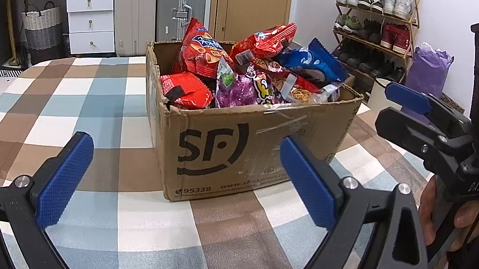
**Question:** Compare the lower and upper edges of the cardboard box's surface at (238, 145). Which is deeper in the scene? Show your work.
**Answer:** Normal (right, down, forward): [0.33, 0.64, -0.69]
Result: lower

